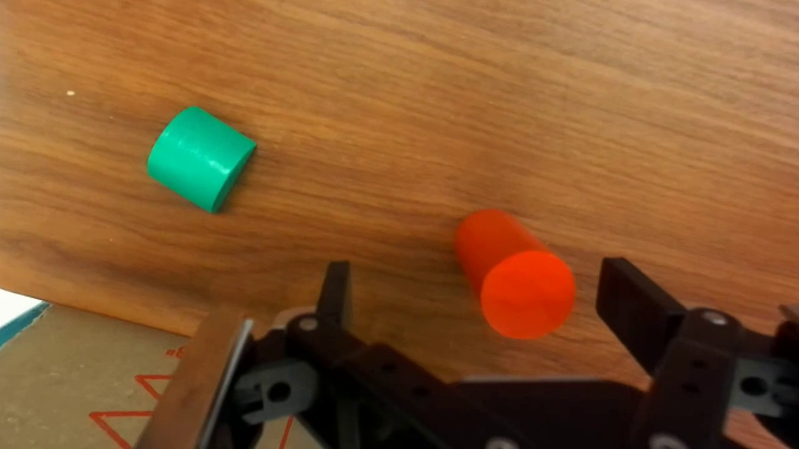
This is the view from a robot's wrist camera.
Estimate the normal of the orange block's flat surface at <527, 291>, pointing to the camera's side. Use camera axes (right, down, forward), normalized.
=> (-0.03, 0.26, -0.96)
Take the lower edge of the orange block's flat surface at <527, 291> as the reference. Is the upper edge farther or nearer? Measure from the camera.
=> Nearer.
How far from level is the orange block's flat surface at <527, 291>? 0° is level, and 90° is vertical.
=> 2 deg.
